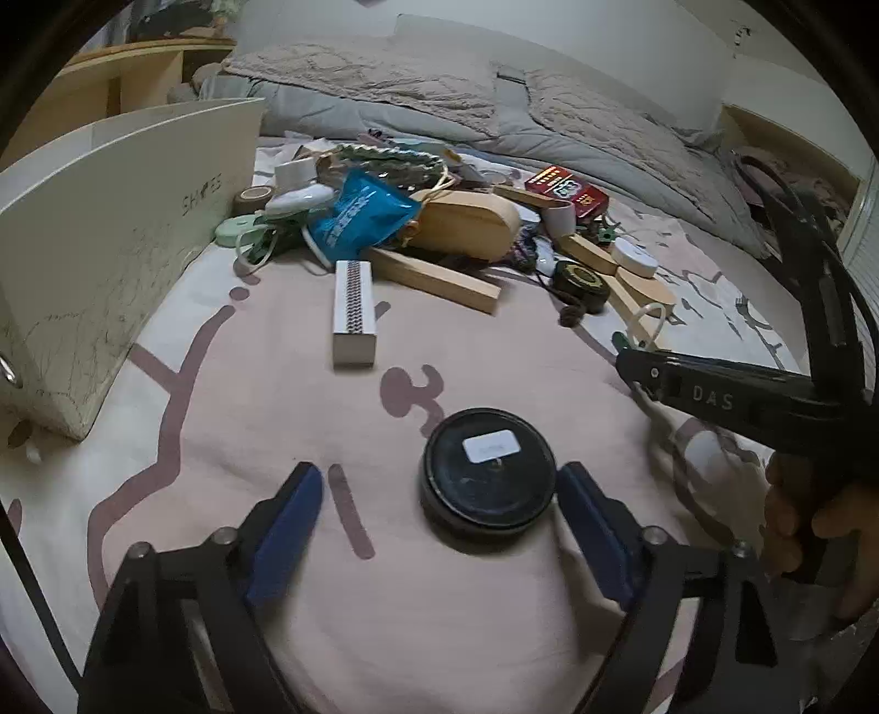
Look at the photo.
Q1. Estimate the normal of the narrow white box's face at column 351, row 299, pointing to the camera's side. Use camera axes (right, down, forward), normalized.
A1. x=0.24, y=-0.71, z=-0.66

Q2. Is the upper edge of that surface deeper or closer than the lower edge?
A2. Deeper

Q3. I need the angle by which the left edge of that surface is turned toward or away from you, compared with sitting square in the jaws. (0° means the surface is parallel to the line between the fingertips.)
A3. 13° toward

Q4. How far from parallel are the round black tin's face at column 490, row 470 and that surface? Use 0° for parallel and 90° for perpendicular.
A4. 7°

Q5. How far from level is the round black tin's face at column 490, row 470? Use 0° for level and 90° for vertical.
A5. 3°

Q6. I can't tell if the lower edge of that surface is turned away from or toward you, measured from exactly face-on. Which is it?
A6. Toward

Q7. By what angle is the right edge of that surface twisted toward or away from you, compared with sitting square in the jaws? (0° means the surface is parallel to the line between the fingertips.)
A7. 6° away

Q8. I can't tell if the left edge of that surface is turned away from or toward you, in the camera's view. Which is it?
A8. Toward

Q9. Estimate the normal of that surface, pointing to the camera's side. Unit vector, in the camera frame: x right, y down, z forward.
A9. x=0.13, y=-0.68, z=-0.72

